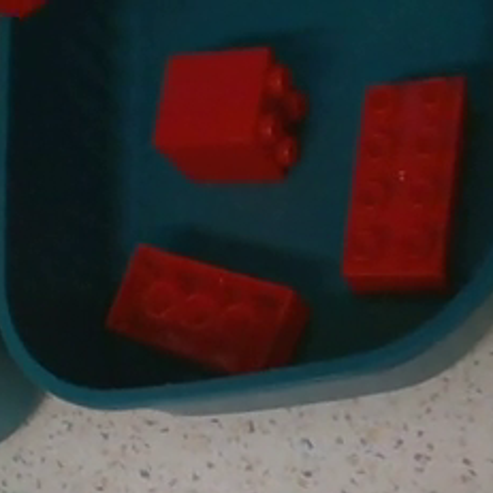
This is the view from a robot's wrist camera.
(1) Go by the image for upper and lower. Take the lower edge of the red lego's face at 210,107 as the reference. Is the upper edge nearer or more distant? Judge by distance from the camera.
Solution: More distant.
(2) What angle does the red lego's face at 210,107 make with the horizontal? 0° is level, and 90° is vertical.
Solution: 2°.
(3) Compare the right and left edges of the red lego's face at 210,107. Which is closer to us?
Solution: Right.
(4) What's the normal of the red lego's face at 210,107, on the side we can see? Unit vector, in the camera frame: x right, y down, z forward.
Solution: [-0.40, -0.36, -0.85]
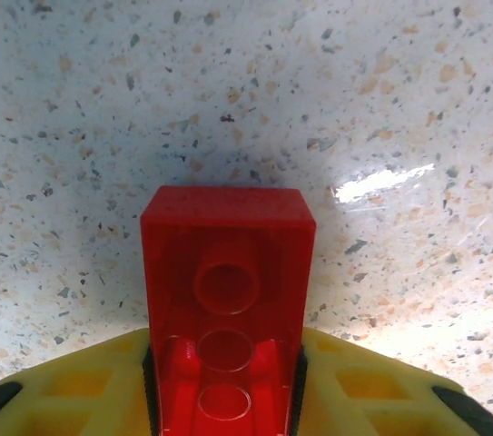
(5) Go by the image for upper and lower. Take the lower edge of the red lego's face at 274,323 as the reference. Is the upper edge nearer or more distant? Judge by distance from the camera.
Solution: Nearer.
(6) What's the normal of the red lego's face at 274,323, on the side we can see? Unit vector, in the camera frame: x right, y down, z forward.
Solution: [0.06, 0.34, -0.94]
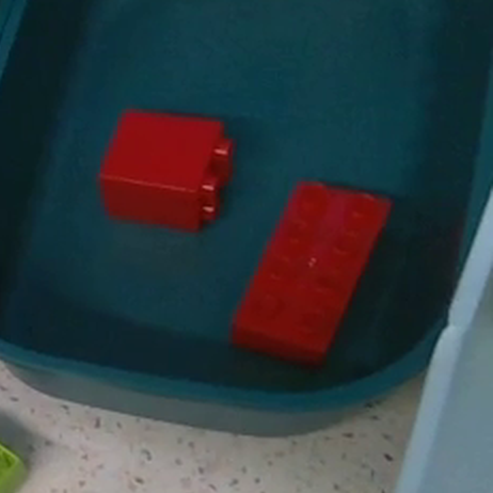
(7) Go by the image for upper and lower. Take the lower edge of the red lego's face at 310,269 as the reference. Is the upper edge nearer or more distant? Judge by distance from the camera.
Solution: More distant.
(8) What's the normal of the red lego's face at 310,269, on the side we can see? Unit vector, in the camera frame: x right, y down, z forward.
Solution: [0.00, -0.49, -0.87]
